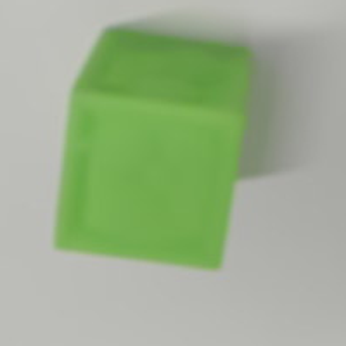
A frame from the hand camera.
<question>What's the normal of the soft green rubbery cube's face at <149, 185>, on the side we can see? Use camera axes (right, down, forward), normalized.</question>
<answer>x=-0.07, y=0.43, z=-0.90</answer>
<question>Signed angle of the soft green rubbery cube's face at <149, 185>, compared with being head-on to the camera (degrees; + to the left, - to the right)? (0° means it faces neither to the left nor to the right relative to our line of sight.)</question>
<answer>6</answer>
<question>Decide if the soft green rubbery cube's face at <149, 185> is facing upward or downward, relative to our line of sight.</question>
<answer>Down</answer>
